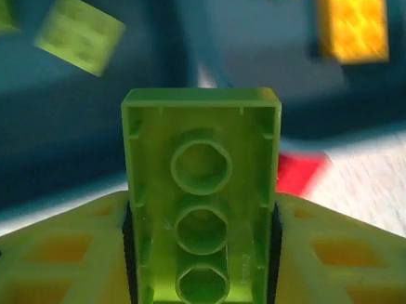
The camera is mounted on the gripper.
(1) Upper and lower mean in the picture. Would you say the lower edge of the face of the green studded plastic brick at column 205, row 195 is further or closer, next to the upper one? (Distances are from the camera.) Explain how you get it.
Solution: Normal (right, down, forward): (0.00, 0.41, -0.91)
Result: further
